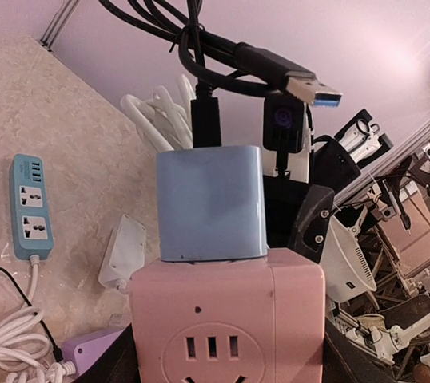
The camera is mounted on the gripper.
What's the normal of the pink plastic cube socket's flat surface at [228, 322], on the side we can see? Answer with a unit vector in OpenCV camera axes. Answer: x=-0.03, y=-0.14, z=-0.99
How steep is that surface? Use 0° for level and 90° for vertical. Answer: 60°
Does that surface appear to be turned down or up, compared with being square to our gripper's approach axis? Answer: Up
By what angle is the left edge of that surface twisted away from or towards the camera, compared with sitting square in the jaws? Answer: 1° towards
